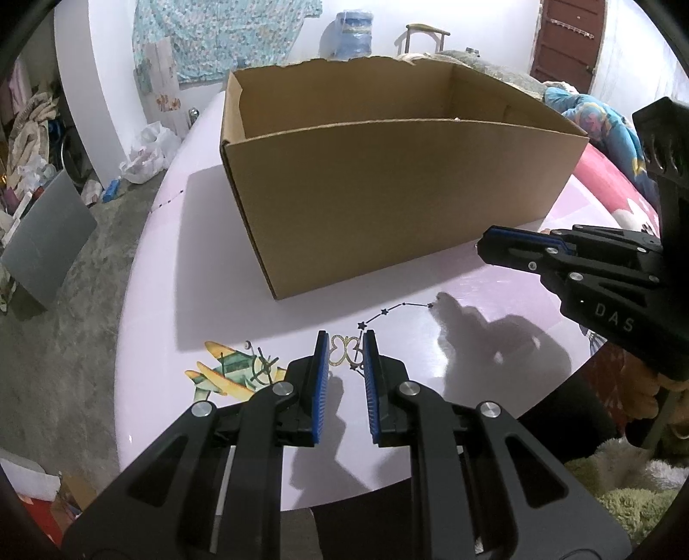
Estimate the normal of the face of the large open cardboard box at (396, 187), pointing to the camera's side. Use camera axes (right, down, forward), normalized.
[0.34, 0.80, -0.49]
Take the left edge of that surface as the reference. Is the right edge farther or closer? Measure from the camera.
Farther
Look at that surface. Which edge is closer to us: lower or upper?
Upper
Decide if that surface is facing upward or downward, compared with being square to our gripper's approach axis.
Down
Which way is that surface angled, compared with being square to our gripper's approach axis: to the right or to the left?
Right
